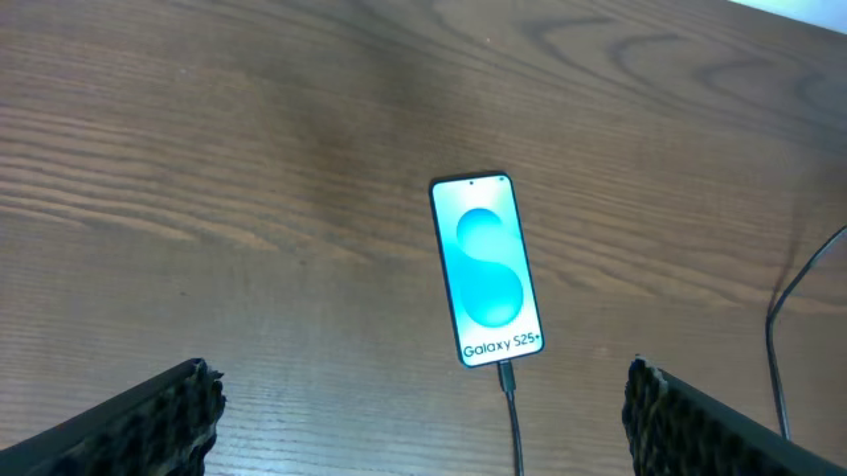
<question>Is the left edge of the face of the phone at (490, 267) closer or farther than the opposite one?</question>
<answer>Closer.</answer>
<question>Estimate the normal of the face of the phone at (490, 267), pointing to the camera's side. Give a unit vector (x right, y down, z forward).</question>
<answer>(0.18, -0.15, -0.97)</answer>
